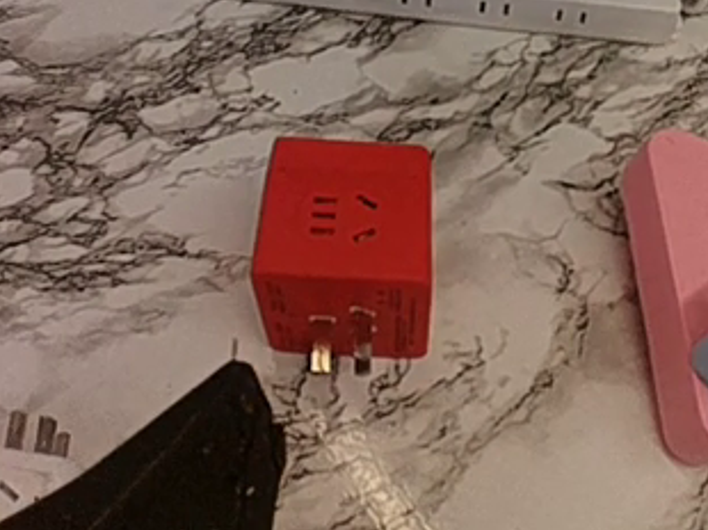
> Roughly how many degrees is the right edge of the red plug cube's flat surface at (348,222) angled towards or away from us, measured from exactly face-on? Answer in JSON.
{"direction": "towards", "degrees": 3}
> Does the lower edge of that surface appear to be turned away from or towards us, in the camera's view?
towards
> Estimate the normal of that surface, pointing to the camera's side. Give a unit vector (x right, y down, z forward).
x=-0.04, y=-0.53, z=-0.85
